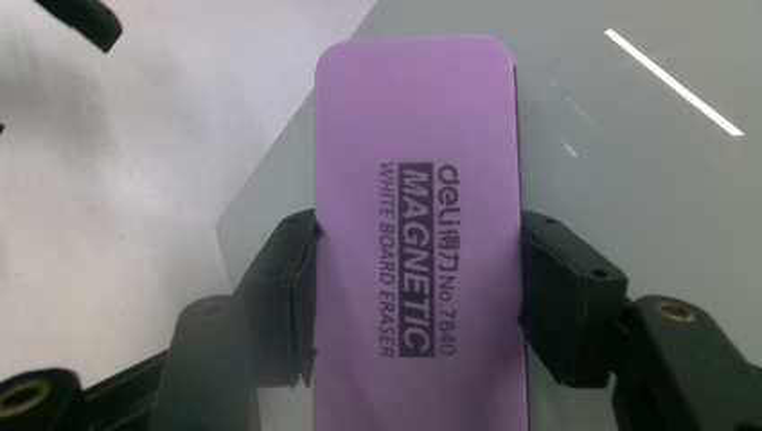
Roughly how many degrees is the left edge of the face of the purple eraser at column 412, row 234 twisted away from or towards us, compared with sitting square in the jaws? 6 deg away
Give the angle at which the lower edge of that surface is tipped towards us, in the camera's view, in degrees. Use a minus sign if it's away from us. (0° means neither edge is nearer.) 0
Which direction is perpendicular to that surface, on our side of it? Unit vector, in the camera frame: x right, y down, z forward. (-0.10, -0.04, -0.99)
